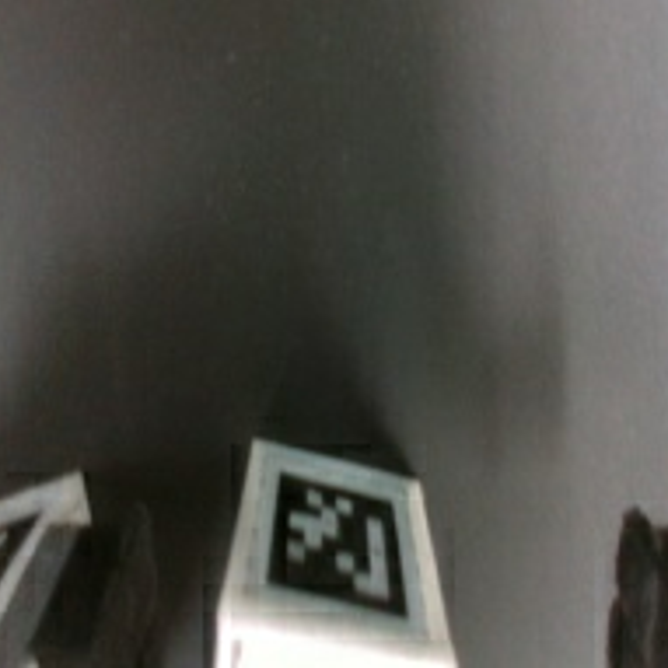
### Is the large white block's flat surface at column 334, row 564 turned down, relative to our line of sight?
No.

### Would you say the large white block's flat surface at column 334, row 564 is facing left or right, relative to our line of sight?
Right.

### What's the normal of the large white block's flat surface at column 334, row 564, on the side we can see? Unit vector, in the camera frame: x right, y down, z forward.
(0.15, -0.94, -0.29)

